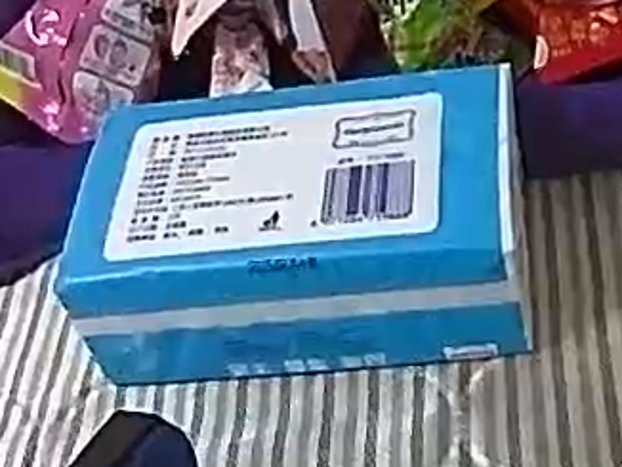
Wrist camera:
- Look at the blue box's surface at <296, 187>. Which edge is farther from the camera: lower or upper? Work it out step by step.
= Normal (right, down, forward): (-0.25, -0.65, -0.72)
Result: upper
